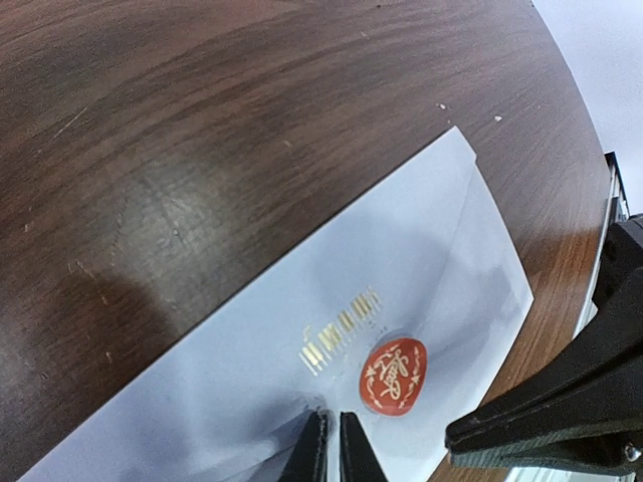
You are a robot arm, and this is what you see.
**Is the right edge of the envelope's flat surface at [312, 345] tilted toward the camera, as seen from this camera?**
Nope

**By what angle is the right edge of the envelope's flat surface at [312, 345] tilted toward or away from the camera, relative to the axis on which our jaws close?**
31 degrees away

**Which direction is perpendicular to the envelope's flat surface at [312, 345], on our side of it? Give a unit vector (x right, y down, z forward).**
x=0.49, y=-0.16, z=-0.85

